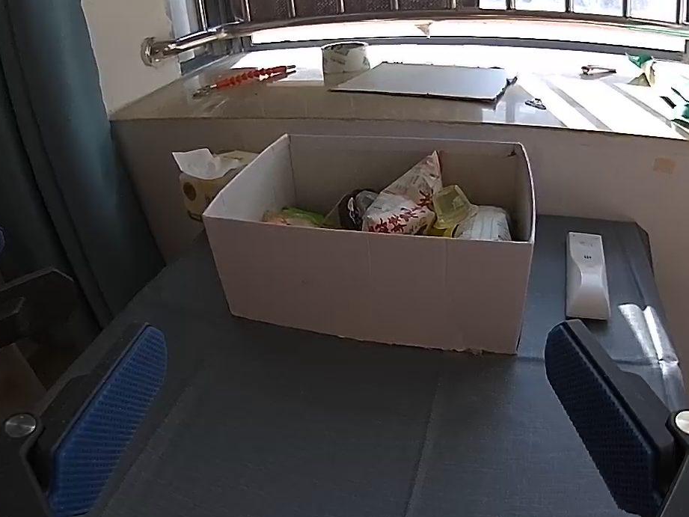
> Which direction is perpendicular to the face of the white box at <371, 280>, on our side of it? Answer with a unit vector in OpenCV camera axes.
x=-0.30, y=0.58, z=-0.76
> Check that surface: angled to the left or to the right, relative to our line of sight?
to the left
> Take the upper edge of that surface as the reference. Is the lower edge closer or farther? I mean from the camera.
farther
